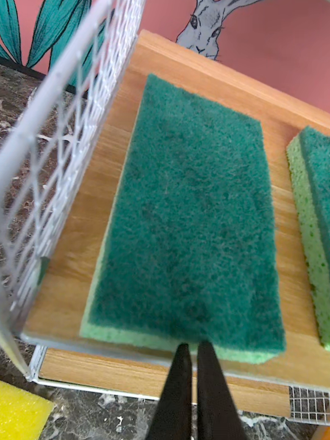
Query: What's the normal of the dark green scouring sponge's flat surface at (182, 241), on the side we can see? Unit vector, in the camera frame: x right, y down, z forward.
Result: x=0.23, y=-0.49, z=-0.84
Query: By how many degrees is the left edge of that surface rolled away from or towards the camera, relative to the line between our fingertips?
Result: towards the camera by 17 degrees
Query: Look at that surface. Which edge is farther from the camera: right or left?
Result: the right edge
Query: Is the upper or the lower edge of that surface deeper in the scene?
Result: the upper edge
